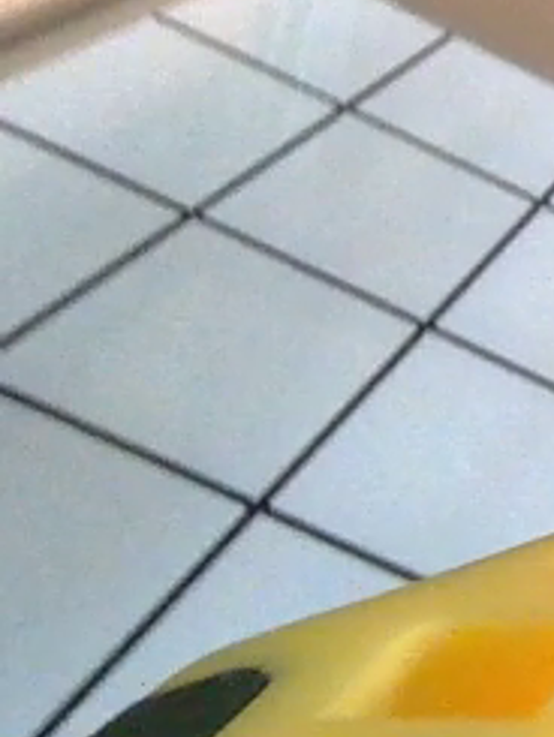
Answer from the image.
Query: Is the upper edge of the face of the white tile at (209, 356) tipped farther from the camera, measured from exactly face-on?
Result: Yes.
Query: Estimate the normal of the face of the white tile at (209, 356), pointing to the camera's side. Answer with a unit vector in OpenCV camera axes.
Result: [0.12, -0.68, -0.73]
